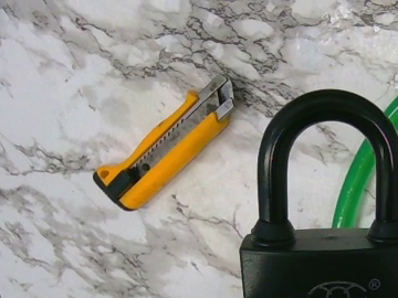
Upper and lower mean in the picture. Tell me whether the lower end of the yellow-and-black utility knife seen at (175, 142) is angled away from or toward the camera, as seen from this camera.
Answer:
away from the camera
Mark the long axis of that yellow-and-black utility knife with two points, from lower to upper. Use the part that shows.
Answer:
(115, 202) and (233, 84)
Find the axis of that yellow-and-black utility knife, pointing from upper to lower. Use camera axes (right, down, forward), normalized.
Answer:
x=-0.58, y=0.56, z=0.59
